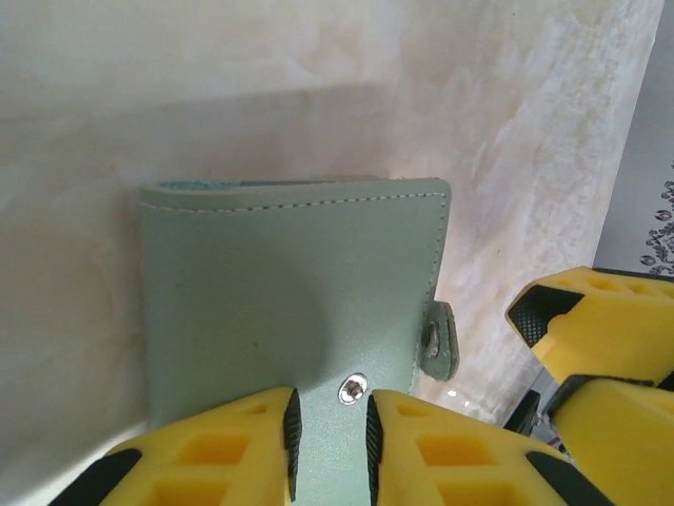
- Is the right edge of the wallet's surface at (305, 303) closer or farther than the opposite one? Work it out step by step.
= Normal (right, down, forward): x=0.56, y=0.30, z=-0.77
Result: farther
